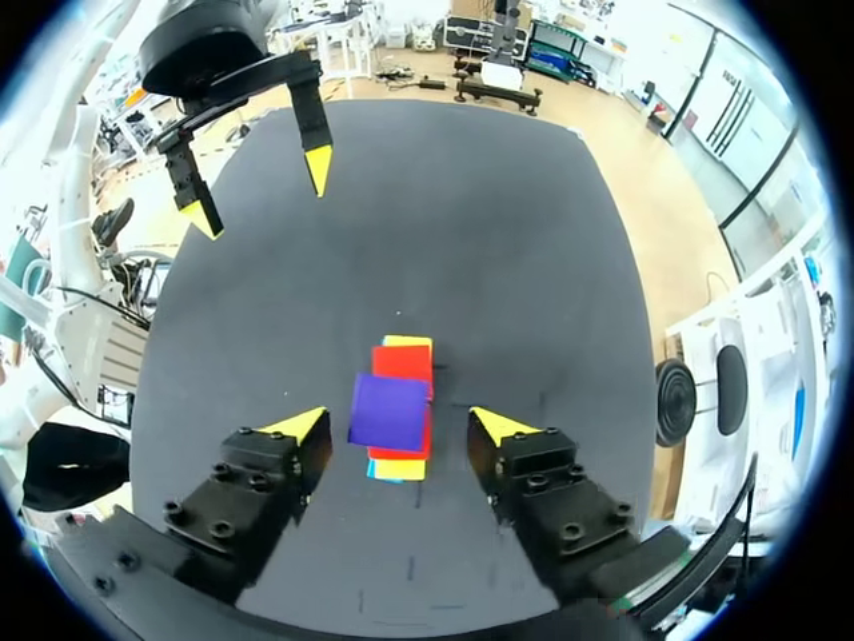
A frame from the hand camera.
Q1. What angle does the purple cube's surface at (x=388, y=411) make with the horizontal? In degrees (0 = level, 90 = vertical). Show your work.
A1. Normal (right, down, forward): [0.06, -0.35, -0.93]
Up: [0.07, -0.33, -0.94]
Result: 1°

